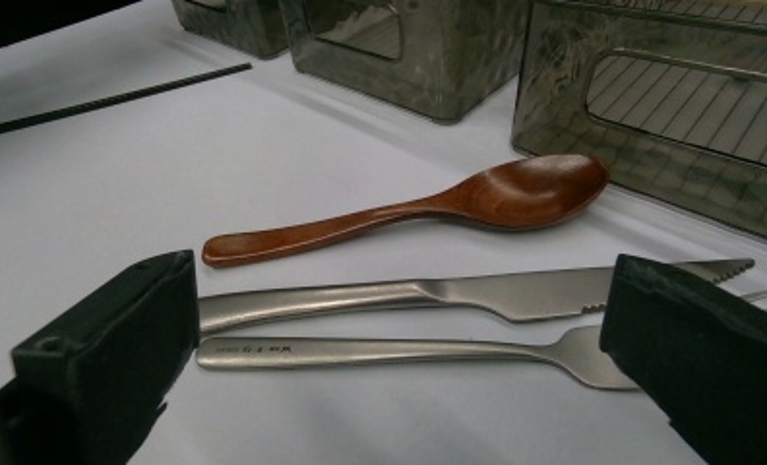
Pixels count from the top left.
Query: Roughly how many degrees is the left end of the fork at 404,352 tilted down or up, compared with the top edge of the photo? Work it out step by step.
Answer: Ends: left 197,351; right 632,352
Result: 0 degrees
